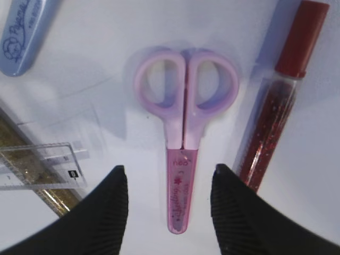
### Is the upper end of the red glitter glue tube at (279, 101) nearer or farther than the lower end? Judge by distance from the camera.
Nearer.

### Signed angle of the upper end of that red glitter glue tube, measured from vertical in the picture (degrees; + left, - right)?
-21

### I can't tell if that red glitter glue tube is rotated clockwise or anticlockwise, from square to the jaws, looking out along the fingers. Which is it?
Clockwise.

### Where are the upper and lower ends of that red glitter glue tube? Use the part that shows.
(317, 2) and (246, 187)

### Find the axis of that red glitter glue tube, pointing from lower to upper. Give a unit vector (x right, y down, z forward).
[0.17, -0.87, -0.47]

